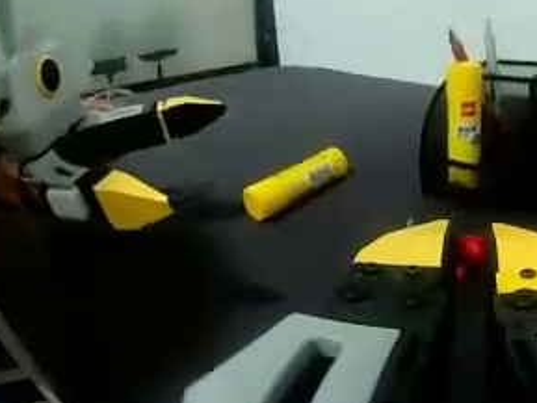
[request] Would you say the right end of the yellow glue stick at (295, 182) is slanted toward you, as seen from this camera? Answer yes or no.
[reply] no
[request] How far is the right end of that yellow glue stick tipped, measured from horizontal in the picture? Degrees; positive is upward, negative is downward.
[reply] 27
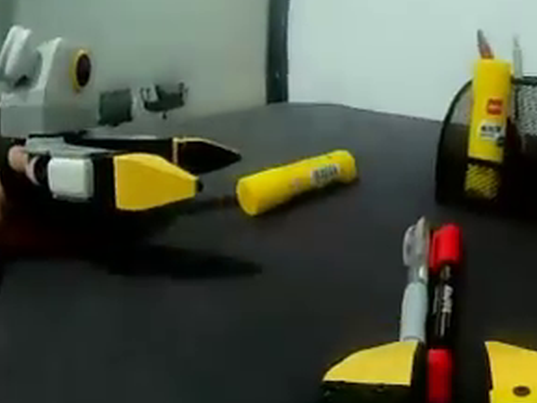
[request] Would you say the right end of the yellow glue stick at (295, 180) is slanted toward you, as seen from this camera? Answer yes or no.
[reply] no
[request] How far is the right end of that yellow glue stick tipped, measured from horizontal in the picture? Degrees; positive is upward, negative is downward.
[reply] 19
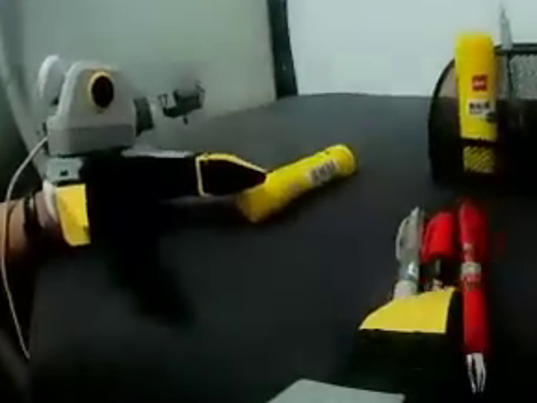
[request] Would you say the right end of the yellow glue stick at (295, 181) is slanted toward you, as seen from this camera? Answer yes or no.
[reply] no
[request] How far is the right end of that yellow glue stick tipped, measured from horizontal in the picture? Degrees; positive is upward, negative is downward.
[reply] 28
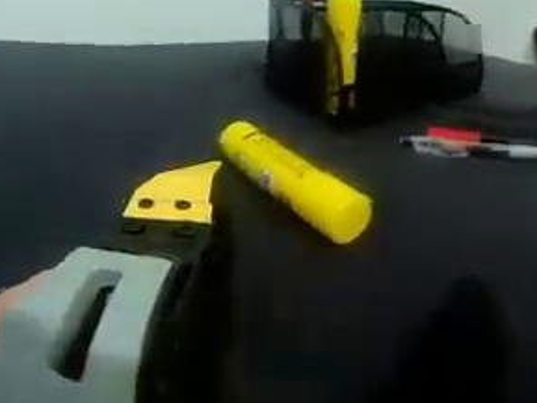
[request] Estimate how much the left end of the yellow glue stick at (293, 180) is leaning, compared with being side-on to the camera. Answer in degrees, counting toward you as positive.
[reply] -45
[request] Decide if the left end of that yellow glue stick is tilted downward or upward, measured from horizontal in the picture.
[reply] up
